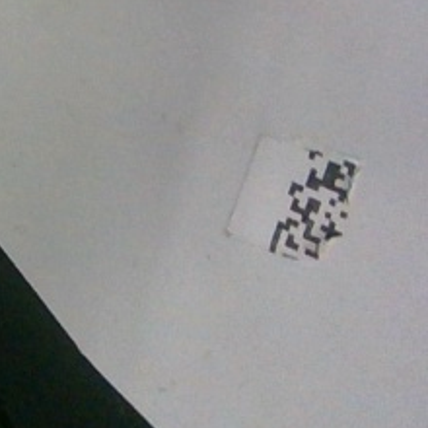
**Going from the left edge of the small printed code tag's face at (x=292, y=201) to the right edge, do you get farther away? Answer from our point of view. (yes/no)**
yes

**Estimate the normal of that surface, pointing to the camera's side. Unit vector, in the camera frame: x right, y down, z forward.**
x=0.50, y=0.14, z=-0.86

